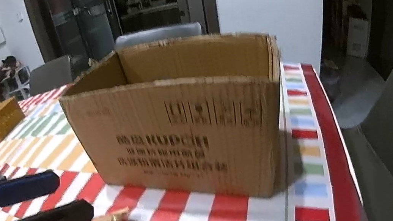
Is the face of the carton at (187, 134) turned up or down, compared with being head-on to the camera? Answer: down
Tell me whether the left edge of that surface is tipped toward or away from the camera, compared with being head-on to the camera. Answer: away
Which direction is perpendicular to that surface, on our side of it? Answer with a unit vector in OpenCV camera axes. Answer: x=-0.25, y=0.56, z=-0.79
